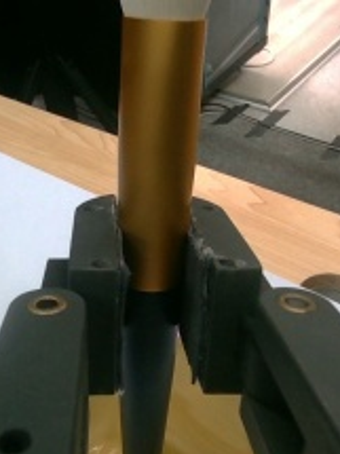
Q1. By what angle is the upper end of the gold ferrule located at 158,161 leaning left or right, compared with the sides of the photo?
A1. Right by 3 degrees

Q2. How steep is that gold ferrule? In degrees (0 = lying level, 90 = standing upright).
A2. 66 degrees

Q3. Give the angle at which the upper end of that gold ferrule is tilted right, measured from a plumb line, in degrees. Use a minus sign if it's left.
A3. 4

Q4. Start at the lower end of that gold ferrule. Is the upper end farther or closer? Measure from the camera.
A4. Closer

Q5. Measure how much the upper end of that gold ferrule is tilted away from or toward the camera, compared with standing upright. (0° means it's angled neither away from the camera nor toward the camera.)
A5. Away by 24 degrees

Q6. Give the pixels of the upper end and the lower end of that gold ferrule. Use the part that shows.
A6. 165,18 and 151,289

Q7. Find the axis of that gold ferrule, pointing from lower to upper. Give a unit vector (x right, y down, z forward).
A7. x=0.06, y=-0.94, z=-0.34

